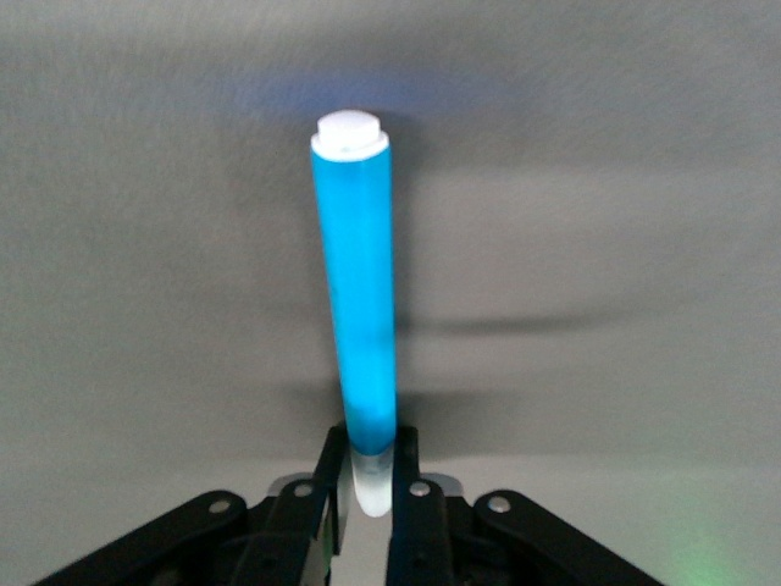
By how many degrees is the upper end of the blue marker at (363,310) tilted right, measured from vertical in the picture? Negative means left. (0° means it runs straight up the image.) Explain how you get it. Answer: Ends: upper (349,110); lower (377,516)
Result: -4
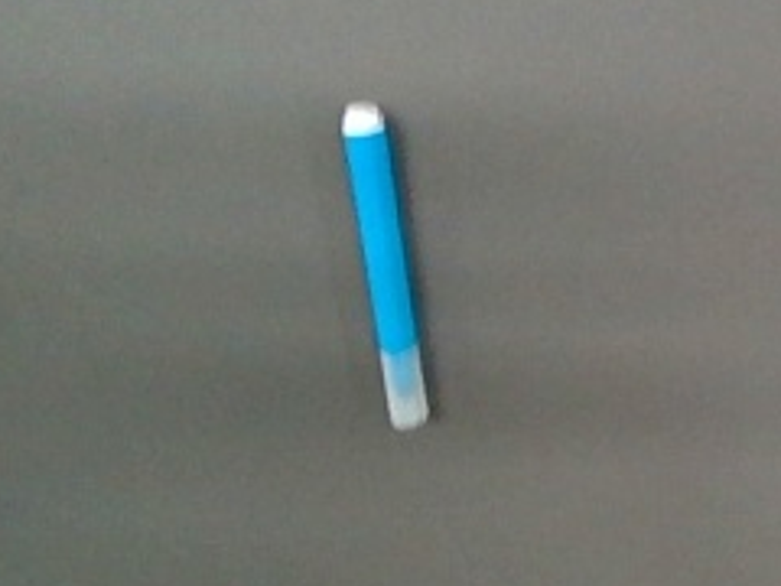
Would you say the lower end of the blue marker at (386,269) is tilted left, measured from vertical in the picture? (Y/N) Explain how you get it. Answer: Ends: lower (410,428); upper (361,105)
Result: N
